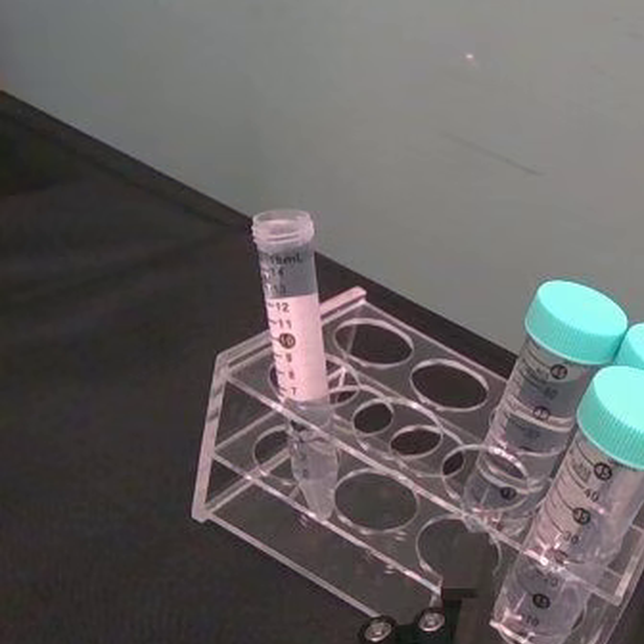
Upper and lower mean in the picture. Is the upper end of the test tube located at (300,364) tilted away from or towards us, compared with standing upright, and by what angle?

Away from us by 18°

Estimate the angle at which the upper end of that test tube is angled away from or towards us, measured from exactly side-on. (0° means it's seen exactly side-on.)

Towards us by 30°

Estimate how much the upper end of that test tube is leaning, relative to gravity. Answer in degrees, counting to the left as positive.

11

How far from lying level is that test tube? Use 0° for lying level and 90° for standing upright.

69°

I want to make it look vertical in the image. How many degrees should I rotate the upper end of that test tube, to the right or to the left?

Turn it to the right by 7°

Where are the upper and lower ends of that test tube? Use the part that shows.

(281,210) and (320,519)

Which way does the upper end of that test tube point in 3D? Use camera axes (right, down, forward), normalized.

(-0.10, -0.89, -0.44)

